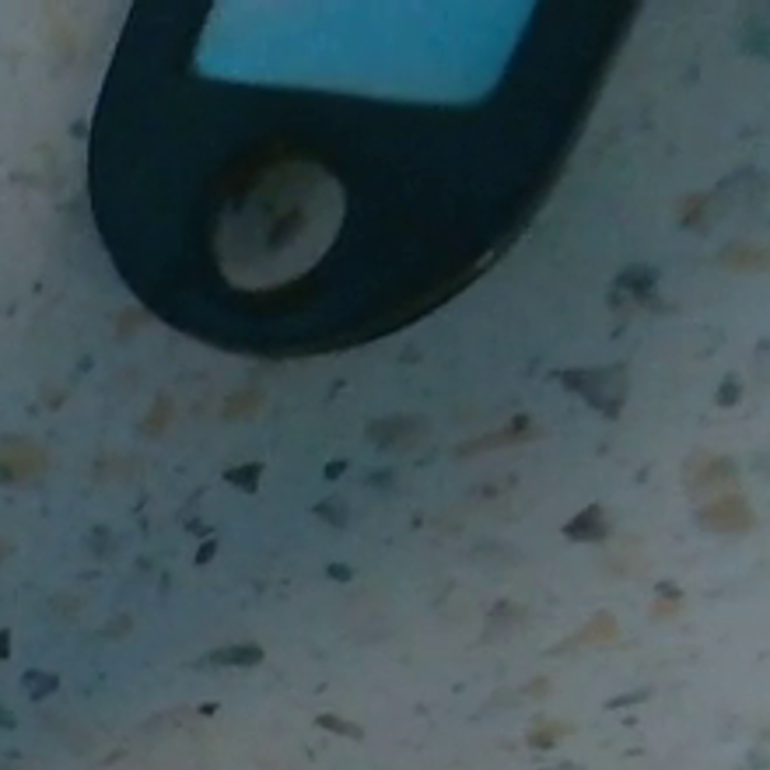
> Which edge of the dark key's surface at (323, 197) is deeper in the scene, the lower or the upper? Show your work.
Normal (right, down, forward): x=-0.13, y=-0.15, z=-0.98
Result: the upper edge
